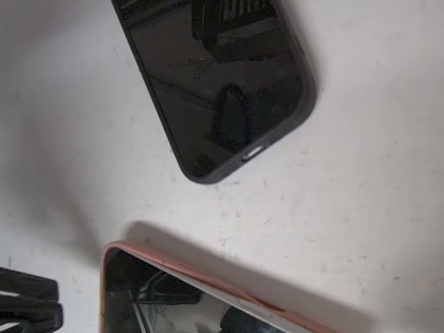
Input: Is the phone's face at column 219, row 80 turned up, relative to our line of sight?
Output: yes
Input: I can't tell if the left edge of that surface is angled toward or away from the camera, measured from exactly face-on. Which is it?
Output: away
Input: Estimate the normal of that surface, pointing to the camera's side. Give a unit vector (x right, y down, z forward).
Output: x=-0.64, y=-0.12, z=-0.76
